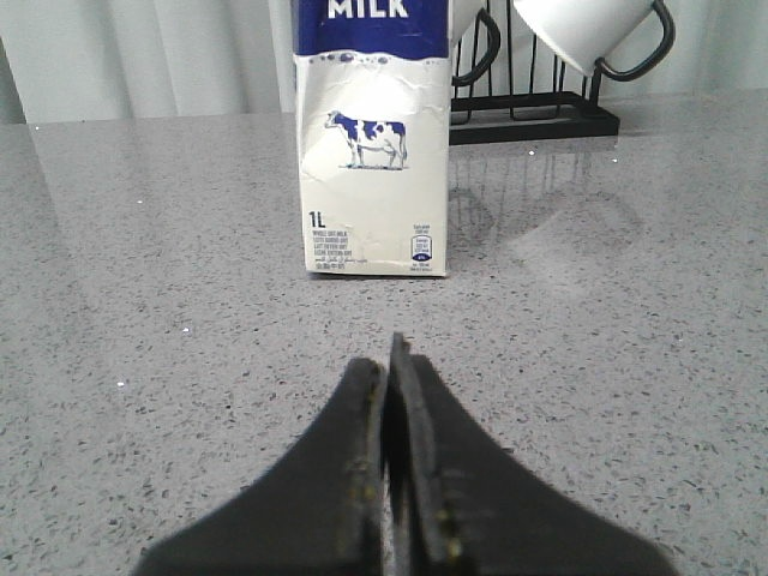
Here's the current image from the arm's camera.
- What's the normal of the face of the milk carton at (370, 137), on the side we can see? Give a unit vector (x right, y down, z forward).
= [-0.12, 0.48, -0.87]
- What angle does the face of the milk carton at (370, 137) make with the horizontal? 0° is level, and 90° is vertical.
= 89°.
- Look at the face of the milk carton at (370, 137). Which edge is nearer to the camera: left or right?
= Right.
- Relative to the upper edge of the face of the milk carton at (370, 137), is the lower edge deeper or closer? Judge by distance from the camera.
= Deeper.
